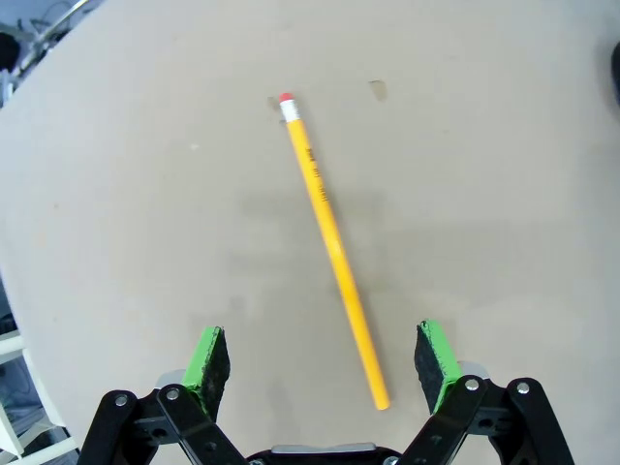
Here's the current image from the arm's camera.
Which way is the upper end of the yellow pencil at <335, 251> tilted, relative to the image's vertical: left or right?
left
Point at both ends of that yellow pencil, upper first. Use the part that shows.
<284, 93> and <384, 409>
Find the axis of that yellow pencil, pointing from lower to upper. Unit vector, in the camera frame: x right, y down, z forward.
[-0.31, -0.95, -0.01]
